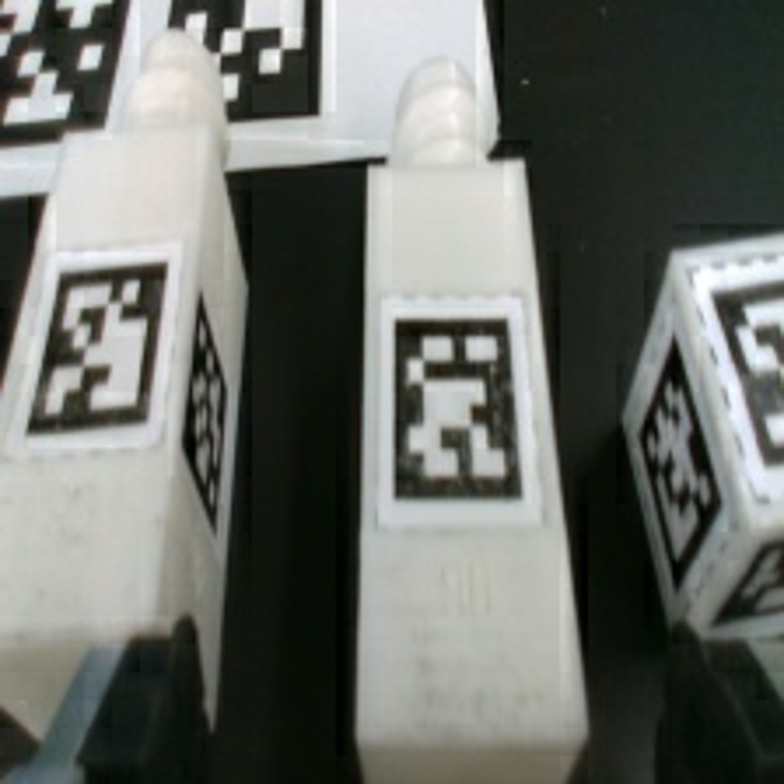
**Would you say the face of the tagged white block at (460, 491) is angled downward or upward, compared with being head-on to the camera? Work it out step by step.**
Normal (right, down, forward): (-0.03, -0.58, -0.82)
Result: up

